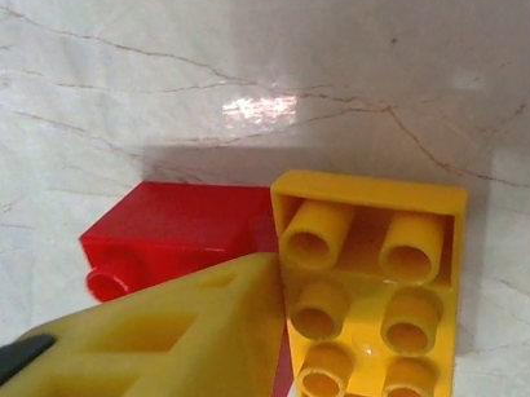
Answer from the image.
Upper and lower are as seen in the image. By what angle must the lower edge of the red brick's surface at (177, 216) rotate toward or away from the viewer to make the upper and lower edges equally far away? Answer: Turn it away from the viewer by 55 degrees
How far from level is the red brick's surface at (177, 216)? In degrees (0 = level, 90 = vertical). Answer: 88 degrees
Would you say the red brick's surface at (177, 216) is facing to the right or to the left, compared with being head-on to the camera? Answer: Left
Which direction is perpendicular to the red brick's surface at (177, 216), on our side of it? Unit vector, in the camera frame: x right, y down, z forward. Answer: (-0.20, -0.80, -0.57)
